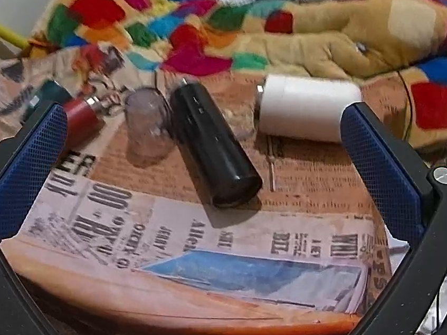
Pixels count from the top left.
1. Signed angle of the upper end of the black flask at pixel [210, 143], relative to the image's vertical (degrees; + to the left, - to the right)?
28
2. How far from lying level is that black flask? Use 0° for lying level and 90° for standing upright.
1°
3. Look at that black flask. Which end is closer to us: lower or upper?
Lower
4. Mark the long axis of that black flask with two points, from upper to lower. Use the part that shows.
[178, 82] and [243, 203]
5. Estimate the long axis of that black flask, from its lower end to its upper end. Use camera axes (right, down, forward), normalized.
(-0.39, -0.74, 0.55)
